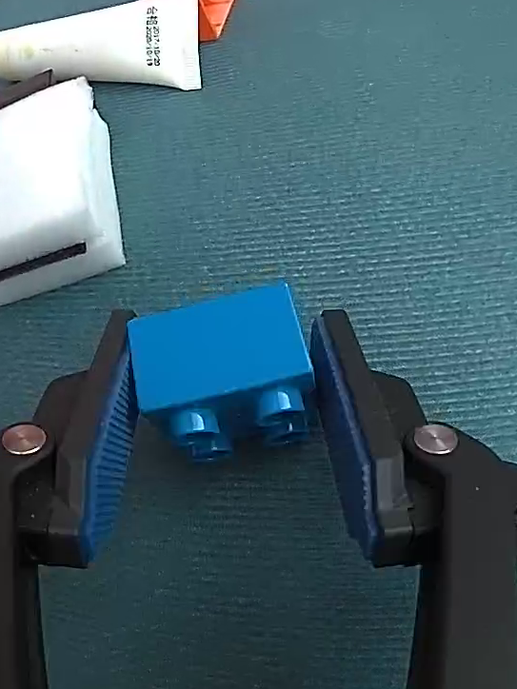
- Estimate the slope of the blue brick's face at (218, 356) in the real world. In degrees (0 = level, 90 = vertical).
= 6 degrees
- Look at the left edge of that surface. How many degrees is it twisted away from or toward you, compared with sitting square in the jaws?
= 12 degrees away from me
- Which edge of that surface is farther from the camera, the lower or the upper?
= The upper edge
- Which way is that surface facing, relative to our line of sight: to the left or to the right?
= To the left
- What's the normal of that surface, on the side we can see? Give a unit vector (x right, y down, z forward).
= [-0.16, -0.39, -0.91]
